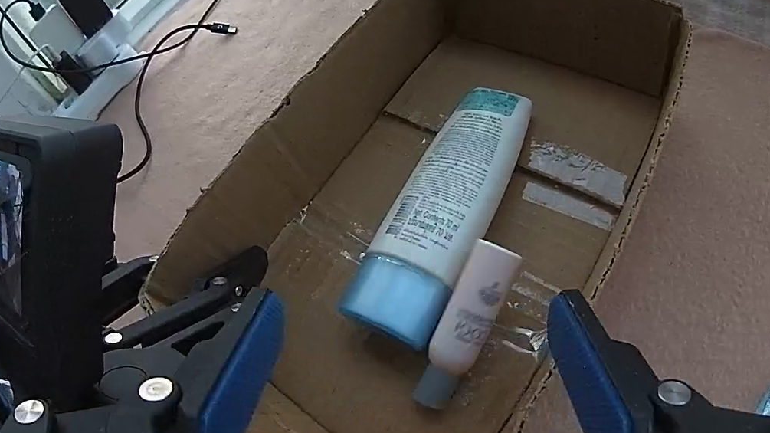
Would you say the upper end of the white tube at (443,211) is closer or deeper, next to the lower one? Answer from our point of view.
deeper
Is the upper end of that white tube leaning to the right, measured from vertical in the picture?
yep
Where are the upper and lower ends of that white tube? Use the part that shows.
(506,87) and (378,333)
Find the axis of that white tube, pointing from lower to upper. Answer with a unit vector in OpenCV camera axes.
(0.47, -0.81, 0.34)
